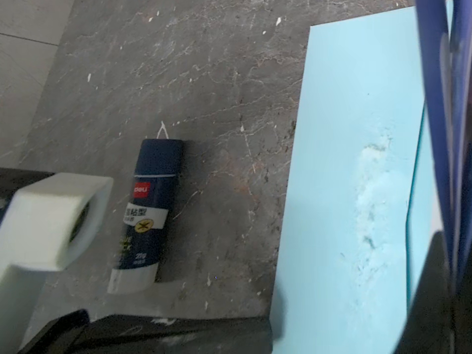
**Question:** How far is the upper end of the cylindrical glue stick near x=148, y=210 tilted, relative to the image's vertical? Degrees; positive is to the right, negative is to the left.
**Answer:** 12

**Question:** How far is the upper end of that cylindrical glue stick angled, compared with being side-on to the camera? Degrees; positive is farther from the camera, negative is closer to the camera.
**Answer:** -6

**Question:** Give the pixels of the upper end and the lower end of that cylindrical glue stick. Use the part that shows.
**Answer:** x=163, y=139 and x=131, y=292

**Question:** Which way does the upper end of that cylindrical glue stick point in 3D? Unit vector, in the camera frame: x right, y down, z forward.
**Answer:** x=0.07, y=-1.00, z=-0.05

